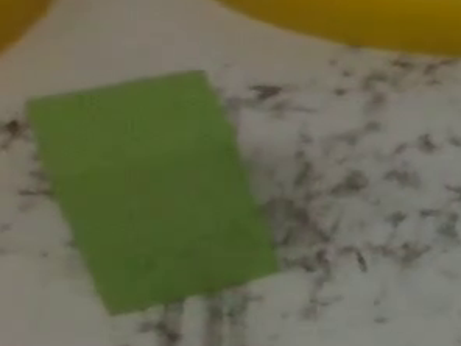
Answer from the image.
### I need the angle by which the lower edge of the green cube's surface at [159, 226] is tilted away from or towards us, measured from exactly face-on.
away from us by 29°

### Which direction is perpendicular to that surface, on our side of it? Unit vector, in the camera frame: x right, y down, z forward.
x=0.14, y=0.46, z=-0.88

